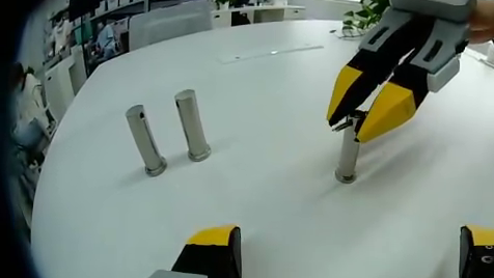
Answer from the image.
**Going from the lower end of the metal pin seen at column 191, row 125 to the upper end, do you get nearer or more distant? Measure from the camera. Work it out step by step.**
Ends: upper column 183, row 90; lower column 201, row 160
Axis, lower to upper (right, down, forward): x=-0.12, y=-0.80, z=-0.58
Result: Nearer.

